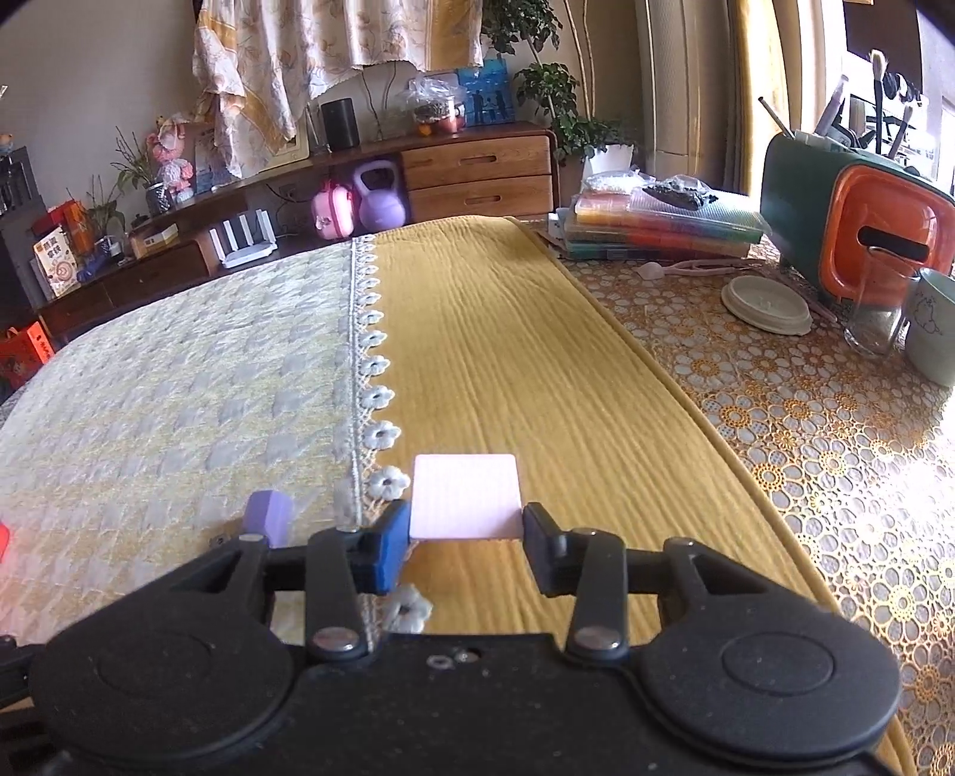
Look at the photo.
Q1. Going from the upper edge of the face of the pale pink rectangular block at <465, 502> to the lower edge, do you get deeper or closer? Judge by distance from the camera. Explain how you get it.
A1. Normal (right, down, forward): (0.00, -0.81, -0.59)
Result: closer

